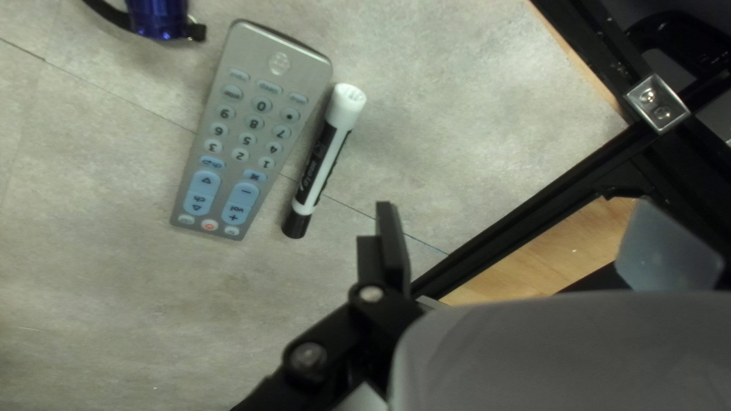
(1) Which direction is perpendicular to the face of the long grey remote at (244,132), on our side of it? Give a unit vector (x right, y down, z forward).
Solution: x=0.05, y=0.75, z=-0.66
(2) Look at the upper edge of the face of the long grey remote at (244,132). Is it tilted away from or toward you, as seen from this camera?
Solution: toward me
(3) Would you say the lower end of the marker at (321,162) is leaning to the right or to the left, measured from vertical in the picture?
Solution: to the left
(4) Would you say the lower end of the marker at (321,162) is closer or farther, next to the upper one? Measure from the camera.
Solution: farther
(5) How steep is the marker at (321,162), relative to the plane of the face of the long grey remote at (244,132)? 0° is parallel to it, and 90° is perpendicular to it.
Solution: 2°
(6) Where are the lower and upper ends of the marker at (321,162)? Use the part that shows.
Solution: (290,237) and (353,85)
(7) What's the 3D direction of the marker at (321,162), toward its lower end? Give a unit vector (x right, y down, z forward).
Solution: x=-0.37, y=0.66, z=0.66
